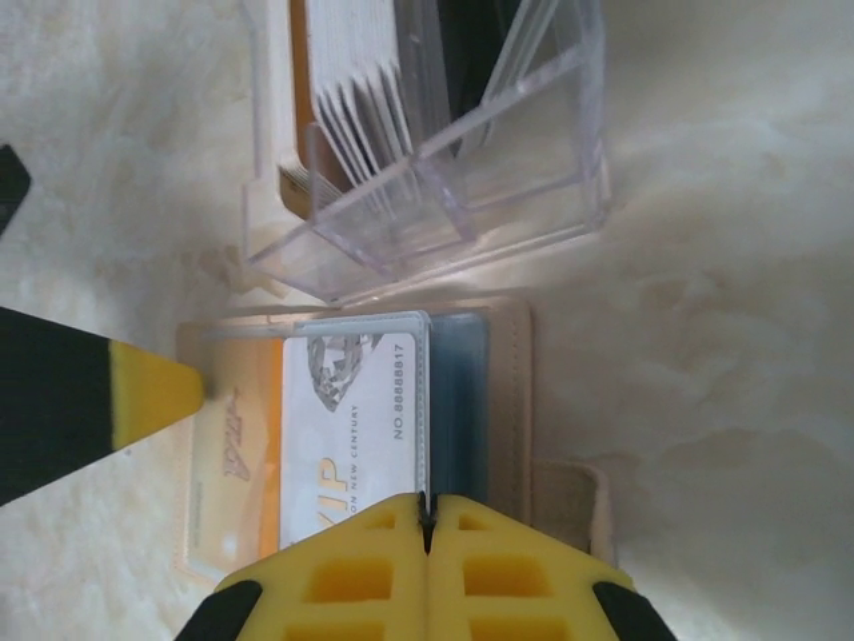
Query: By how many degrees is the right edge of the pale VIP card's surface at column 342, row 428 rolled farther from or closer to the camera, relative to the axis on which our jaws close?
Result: 35° closer
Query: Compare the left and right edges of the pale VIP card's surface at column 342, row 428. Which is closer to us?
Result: right
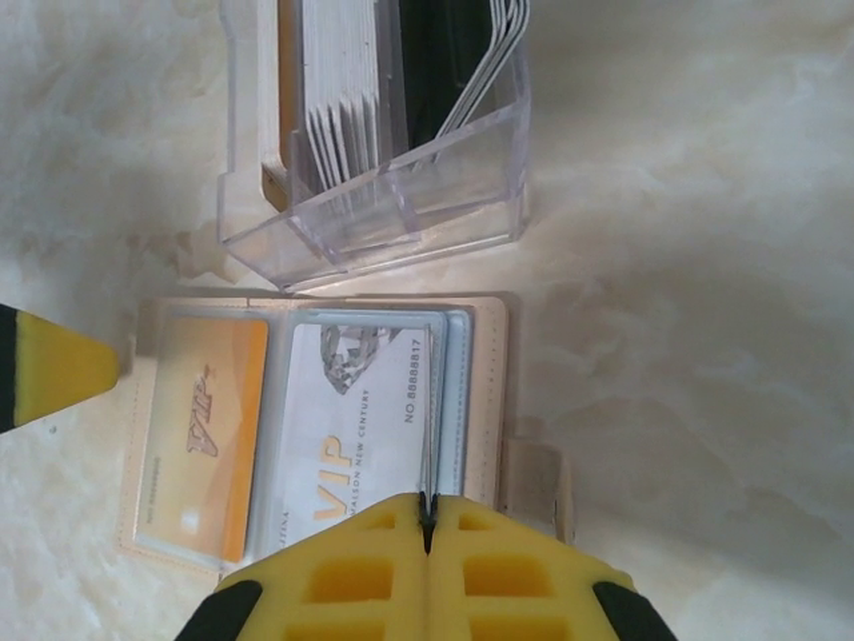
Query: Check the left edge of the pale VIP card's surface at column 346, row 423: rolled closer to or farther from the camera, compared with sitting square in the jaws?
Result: farther
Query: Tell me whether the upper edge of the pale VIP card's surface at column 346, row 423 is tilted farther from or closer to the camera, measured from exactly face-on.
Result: farther
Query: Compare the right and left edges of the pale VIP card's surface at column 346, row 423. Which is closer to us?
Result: right
